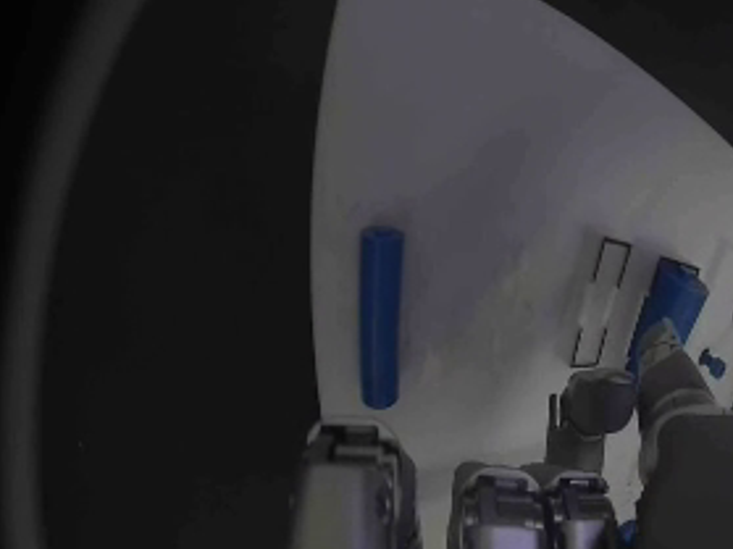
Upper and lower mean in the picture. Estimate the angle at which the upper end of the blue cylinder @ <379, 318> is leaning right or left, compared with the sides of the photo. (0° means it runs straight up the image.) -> 2° right
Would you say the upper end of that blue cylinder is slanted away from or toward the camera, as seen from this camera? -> toward
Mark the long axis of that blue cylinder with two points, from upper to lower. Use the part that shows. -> <385, 228> and <378, 408>
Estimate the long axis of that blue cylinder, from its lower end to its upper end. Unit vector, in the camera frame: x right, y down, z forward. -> [0.04, -0.95, -0.31]
